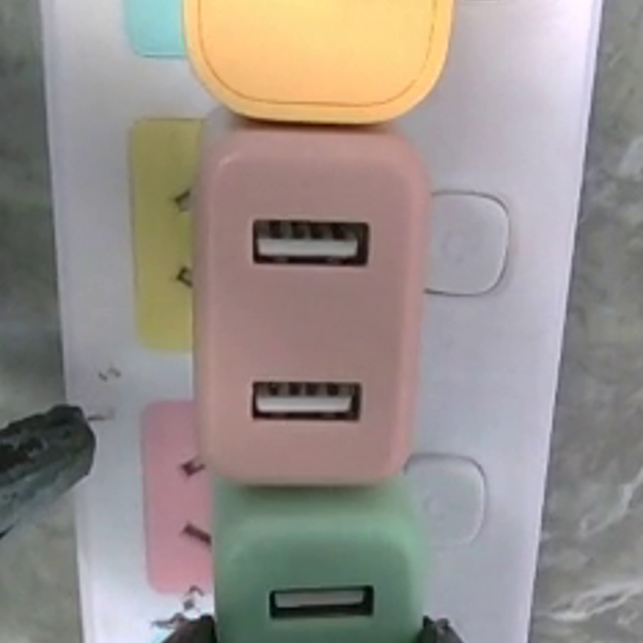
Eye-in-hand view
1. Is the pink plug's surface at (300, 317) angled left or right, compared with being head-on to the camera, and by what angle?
1 degree right
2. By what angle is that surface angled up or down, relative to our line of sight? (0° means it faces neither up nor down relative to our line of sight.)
13 degrees down
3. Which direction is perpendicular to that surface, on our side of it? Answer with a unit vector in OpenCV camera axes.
(0.04, 0.23, -0.97)
